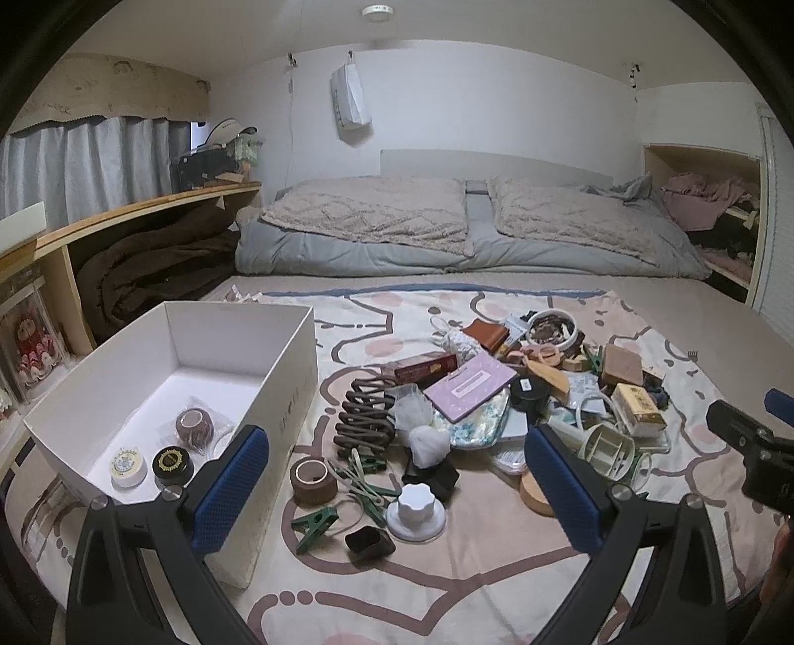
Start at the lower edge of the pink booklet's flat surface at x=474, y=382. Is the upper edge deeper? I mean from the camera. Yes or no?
Yes
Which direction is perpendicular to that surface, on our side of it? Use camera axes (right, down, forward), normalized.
(-0.34, -0.83, -0.45)
